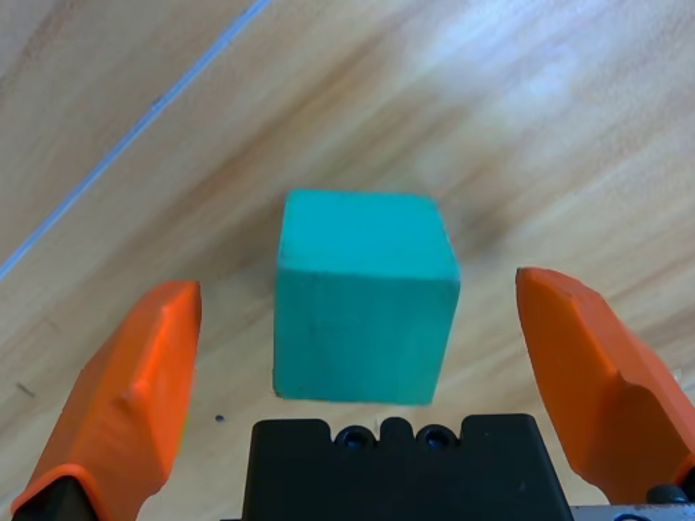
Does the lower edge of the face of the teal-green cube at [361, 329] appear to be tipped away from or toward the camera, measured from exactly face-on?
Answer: Away.
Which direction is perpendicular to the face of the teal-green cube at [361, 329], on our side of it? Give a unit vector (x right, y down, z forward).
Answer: [0.03, 0.53, -0.85]
